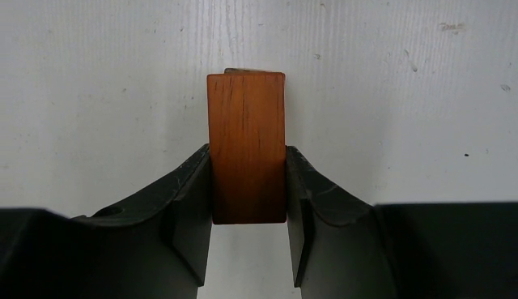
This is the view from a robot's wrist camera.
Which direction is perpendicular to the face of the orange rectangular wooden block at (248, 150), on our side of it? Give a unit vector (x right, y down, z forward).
x=-0.04, y=0.20, z=-0.98
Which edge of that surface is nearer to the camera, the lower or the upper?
upper
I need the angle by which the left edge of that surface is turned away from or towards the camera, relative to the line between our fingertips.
away by 2 degrees
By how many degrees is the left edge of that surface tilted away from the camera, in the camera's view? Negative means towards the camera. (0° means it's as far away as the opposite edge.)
4
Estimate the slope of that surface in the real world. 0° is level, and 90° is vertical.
2 degrees
